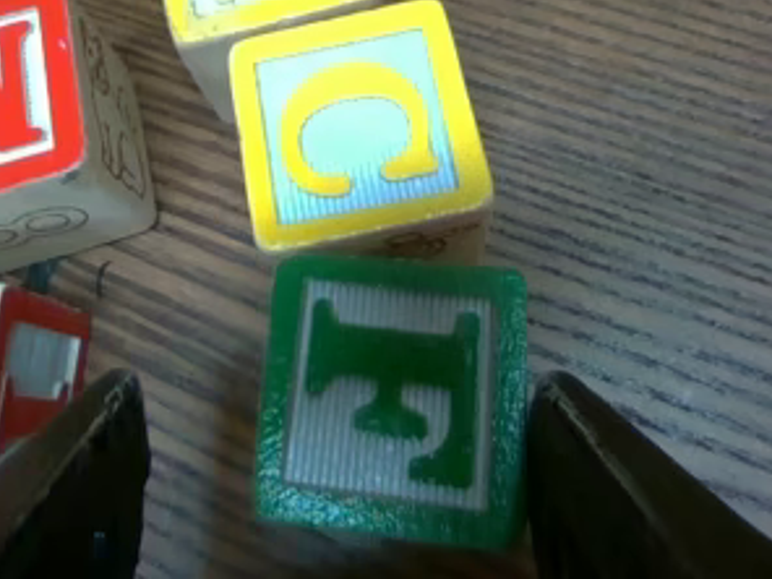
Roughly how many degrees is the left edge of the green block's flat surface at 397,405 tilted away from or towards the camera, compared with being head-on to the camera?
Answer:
2° away.
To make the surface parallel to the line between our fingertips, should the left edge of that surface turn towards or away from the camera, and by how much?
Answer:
Turn it 6° towards the camera.
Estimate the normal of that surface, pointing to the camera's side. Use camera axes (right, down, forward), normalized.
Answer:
x=-0.05, y=-0.18, z=-0.98
